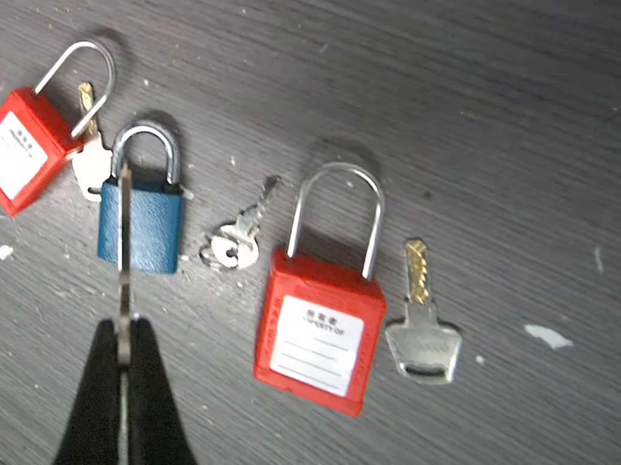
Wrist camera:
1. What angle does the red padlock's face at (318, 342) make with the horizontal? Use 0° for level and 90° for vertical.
0°.
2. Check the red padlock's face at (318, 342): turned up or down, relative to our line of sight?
Down.
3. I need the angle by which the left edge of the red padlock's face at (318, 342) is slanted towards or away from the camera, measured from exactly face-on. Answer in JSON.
{"direction": "towards", "degrees": 3}
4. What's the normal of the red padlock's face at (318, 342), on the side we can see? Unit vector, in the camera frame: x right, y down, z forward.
x=0.07, y=0.36, z=-0.93
